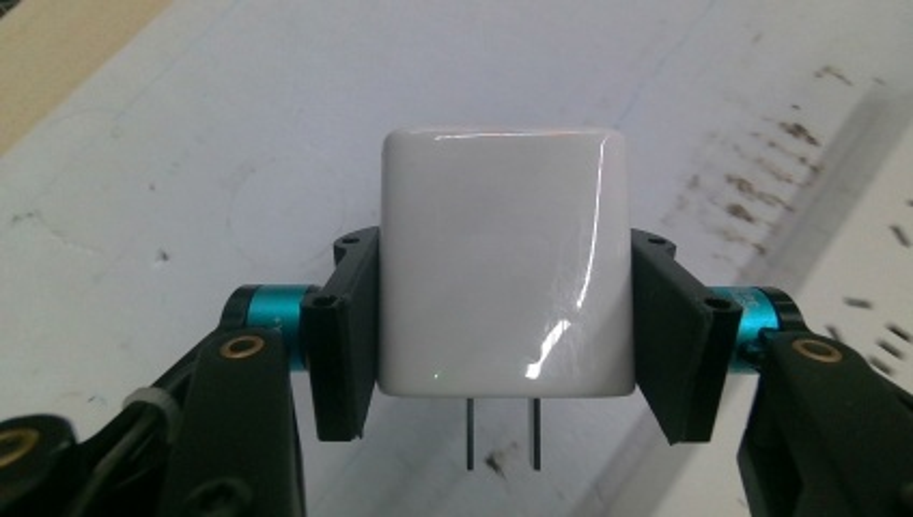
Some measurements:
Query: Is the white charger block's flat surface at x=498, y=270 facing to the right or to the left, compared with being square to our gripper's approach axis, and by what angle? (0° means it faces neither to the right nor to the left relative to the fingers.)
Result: to the left by 2 deg
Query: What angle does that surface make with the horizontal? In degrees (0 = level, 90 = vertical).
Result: 10 deg
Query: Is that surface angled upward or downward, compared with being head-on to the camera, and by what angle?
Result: upward by 3 deg
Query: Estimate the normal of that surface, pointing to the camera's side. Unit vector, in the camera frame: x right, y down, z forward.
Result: x=-0.04, y=-0.07, z=-1.00
